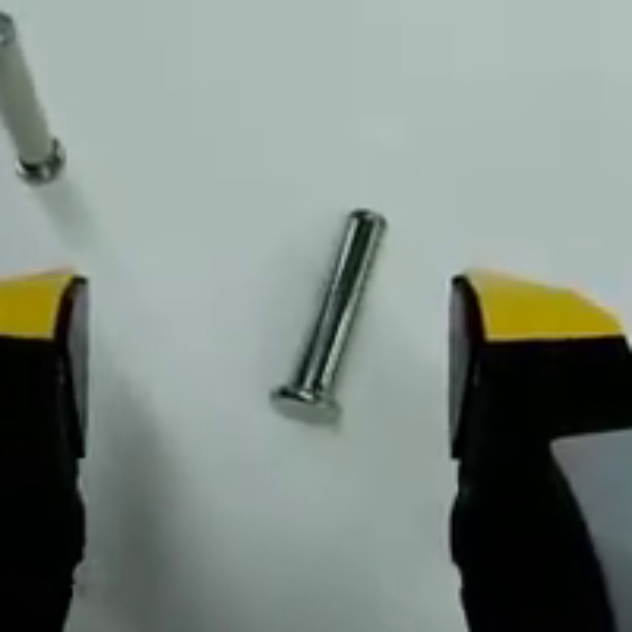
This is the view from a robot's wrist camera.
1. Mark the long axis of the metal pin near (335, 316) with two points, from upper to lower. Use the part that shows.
(369, 211) and (298, 419)
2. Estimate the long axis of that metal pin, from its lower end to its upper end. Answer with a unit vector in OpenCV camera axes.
(0.30, -0.90, 0.31)
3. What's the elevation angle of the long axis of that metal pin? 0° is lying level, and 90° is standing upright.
5 deg.
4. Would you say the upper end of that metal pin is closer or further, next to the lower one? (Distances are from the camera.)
Further.
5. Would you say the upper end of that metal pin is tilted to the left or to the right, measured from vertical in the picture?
To the right.
